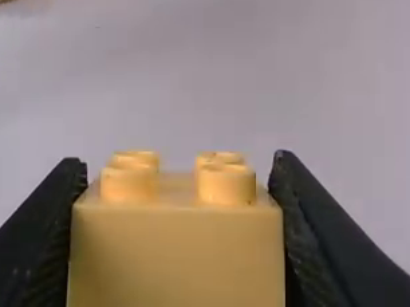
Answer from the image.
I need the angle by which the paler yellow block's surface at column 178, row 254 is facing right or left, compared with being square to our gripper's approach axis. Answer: 1° right
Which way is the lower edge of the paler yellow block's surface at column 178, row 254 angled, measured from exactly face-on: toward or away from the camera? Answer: away from the camera
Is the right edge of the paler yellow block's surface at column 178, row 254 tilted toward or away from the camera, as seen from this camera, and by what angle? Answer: 1° away from the camera
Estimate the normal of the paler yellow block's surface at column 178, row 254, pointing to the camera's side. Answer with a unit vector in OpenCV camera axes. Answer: x=0.06, y=0.16, z=-0.98
